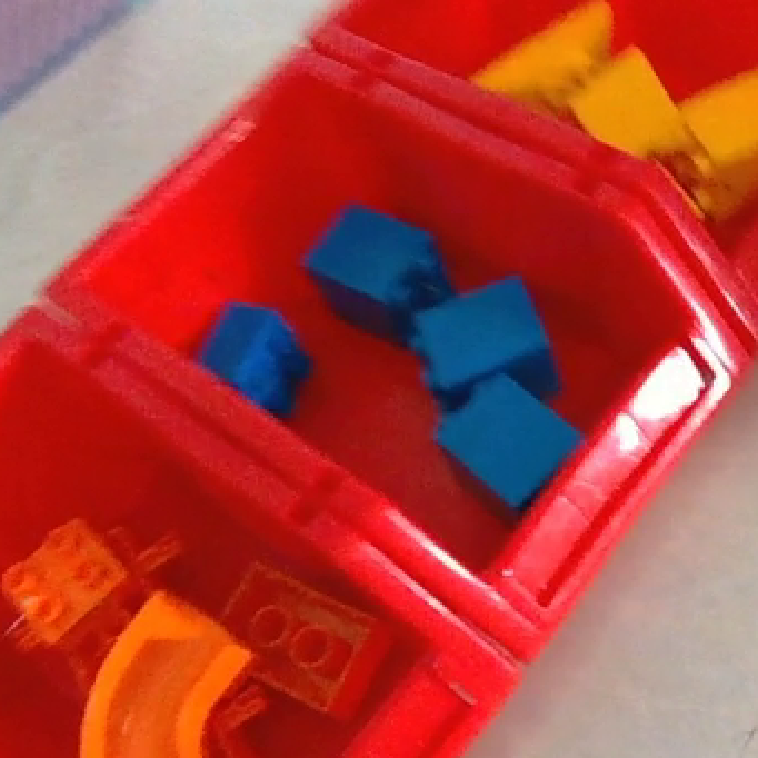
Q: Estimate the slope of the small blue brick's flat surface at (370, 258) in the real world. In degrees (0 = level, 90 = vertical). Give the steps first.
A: Normal (right, down, forward): [-0.33, -0.50, -0.80]
Up: [-0.32, -0.53, -0.78]
Result: 2°.
